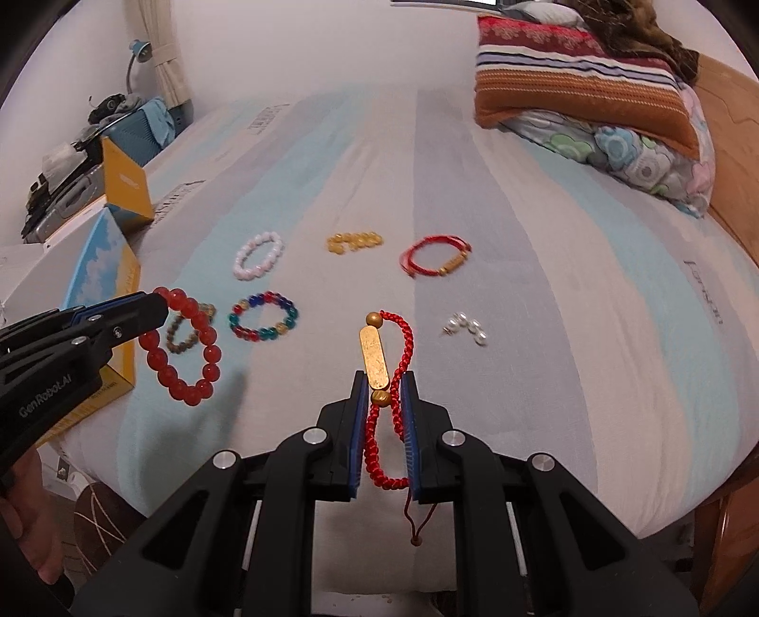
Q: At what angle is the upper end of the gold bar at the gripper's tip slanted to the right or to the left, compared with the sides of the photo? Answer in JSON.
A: {"direction": "left", "degrees": 13}
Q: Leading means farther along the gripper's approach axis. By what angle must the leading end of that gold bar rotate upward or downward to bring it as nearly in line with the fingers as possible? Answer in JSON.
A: {"turn": "down", "degrees": 40}
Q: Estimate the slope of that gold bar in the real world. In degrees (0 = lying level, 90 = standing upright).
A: 4 degrees.
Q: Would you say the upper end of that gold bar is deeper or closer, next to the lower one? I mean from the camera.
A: Deeper.
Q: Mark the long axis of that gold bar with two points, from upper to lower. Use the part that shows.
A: (x=366, y=325) and (x=381, y=390)
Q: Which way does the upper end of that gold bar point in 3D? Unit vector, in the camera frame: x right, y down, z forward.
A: (-0.21, -0.79, 0.57)
